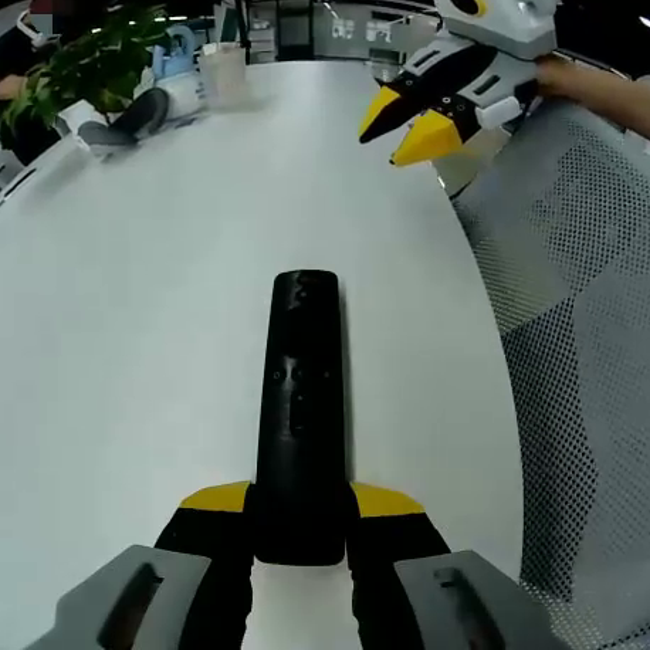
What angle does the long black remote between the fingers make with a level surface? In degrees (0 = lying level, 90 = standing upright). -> 1 deg.
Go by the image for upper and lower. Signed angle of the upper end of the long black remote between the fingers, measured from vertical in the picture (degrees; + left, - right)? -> -1
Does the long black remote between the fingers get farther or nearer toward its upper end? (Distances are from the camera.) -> Farther.
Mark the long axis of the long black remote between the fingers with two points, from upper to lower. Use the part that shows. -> (x=306, y=270) and (x=299, y=564)
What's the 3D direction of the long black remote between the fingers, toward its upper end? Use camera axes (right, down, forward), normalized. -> x=-0.01, y=-0.85, z=0.53
